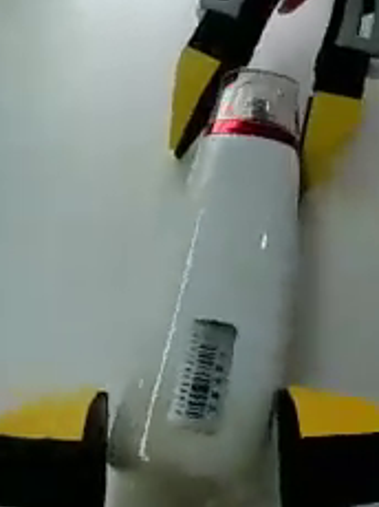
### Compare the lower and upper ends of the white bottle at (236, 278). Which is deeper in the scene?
upper

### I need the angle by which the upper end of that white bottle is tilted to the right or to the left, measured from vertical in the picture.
9° right

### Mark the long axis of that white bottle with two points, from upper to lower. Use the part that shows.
(264, 72) and (198, 481)

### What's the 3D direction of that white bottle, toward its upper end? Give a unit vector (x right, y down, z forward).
x=0.19, y=-0.76, z=0.62

